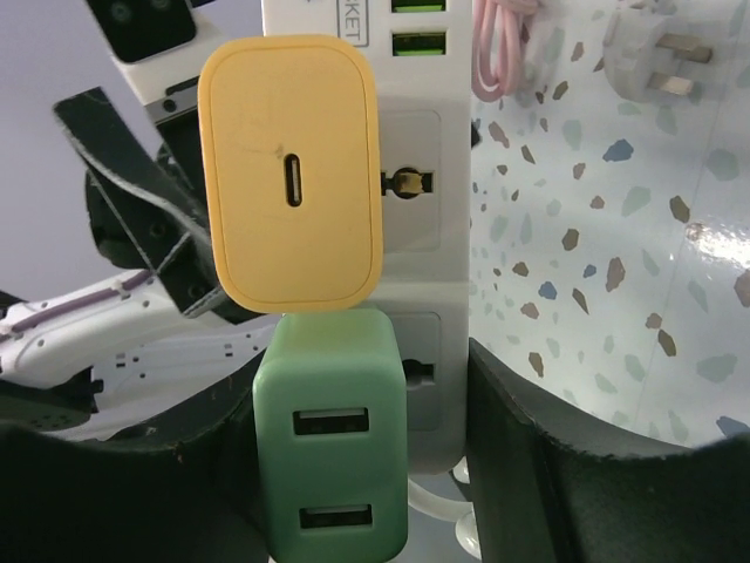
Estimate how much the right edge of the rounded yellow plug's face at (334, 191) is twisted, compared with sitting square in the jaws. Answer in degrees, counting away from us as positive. 4
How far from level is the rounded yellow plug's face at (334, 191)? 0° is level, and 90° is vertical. 74 degrees
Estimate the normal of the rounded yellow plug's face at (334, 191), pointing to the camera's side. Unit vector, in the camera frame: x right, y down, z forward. [0.05, 0.14, -0.99]
